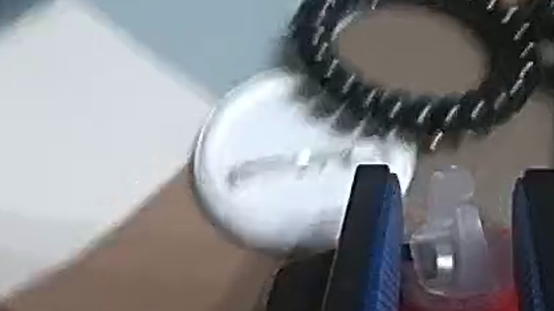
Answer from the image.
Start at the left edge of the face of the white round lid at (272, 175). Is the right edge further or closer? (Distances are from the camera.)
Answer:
closer
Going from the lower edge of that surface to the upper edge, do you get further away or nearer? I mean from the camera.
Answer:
further away
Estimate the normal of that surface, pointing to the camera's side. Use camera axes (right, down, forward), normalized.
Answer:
x=-0.11, y=-0.60, z=-0.79
